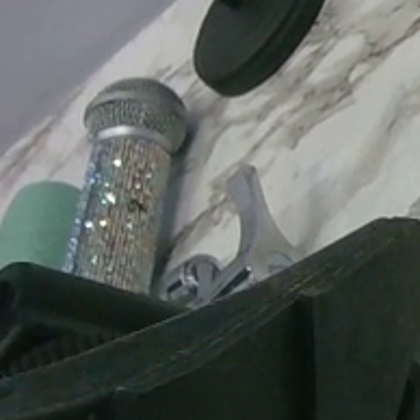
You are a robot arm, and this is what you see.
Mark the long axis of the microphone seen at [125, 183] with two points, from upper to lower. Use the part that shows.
[145, 78] and [104, 291]

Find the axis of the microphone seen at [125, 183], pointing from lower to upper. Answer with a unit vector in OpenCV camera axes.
(0.08, -0.86, 0.50)

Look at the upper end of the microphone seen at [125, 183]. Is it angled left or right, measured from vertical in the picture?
Right

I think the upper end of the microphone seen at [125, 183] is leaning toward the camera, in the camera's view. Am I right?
No

